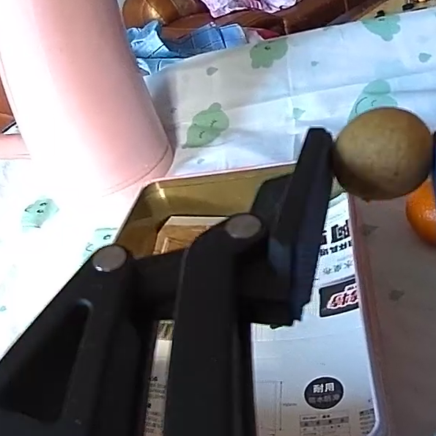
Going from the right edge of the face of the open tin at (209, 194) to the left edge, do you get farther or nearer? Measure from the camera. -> Farther
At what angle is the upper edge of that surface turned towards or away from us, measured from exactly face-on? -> Towards by 38 degrees
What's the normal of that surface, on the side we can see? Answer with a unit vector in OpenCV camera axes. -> (-0.20, 0.65, -0.73)
